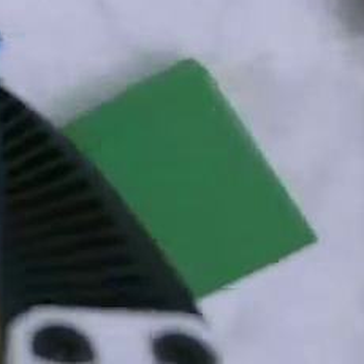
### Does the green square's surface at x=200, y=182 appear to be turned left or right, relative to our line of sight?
right

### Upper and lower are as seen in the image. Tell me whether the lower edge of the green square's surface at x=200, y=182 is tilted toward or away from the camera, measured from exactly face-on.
away

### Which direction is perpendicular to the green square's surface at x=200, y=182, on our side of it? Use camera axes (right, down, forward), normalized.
(0.24, 0.41, -0.88)

